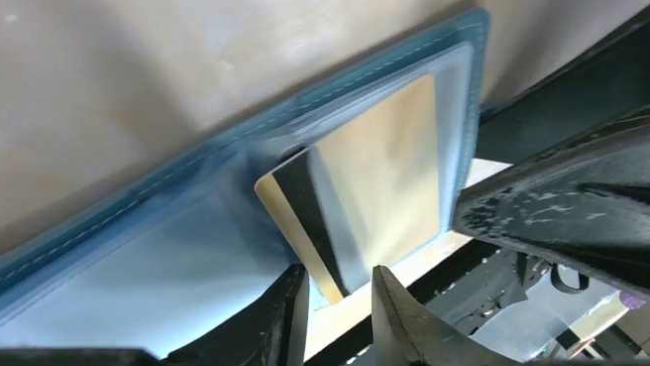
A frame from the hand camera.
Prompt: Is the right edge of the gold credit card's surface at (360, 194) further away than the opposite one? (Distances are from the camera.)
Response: yes

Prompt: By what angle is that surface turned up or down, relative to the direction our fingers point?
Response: 3° up

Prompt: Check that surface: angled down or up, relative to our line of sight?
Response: down

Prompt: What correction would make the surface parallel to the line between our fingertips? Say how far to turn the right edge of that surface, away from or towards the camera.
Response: turn it 34° towards the camera

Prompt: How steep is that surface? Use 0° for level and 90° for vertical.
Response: 3°

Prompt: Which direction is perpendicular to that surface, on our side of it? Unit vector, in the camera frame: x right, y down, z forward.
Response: x=0.54, y=0.55, z=-0.64

